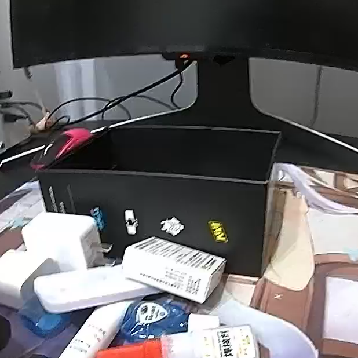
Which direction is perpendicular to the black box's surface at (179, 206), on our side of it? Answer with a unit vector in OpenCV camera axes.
[-0.32, 0.38, -0.87]
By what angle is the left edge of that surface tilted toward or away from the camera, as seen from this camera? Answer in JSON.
{"direction": "away", "degrees": 21}
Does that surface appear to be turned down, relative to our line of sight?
Yes.
